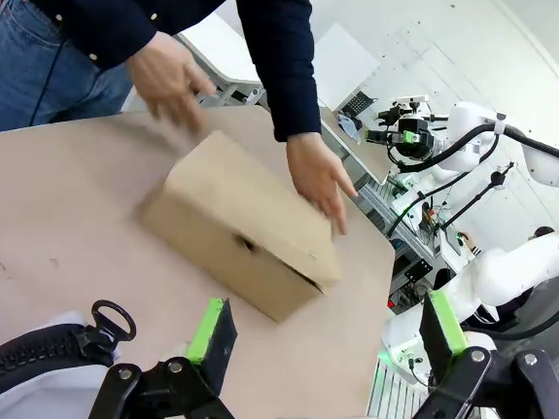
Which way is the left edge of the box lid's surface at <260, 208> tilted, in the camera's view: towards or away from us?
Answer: towards
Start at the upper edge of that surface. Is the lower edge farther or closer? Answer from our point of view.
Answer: closer
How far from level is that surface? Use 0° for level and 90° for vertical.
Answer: 4°
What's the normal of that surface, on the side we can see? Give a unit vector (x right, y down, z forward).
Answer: x=0.59, y=-0.67, z=-0.44
